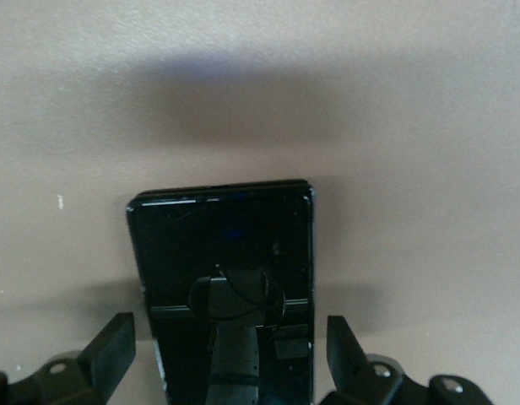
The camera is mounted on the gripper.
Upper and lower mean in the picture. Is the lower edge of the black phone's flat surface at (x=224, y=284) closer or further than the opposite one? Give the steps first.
Normal (right, down, forward): x=0.05, y=0.32, z=-0.95
Result: Further.
